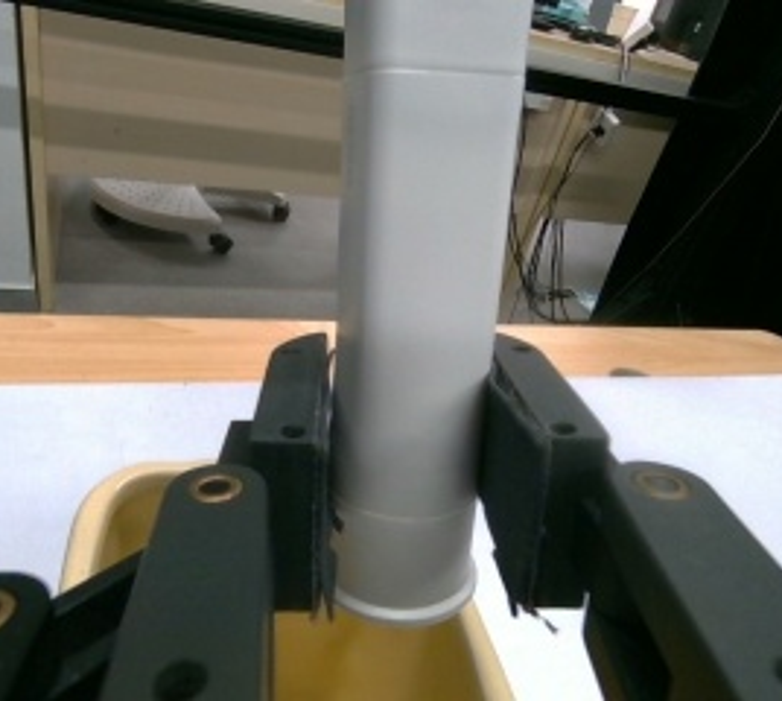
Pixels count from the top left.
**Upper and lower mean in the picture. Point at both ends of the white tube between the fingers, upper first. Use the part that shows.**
(432, 1) and (397, 622)

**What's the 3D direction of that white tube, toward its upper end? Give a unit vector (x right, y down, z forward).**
[0.04, -0.96, -0.26]

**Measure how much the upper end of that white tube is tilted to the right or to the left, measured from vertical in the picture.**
3 deg right

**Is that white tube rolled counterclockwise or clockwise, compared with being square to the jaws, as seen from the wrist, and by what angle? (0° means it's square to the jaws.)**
1 deg CW

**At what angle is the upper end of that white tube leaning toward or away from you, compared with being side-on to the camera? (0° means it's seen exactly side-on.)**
15 deg toward

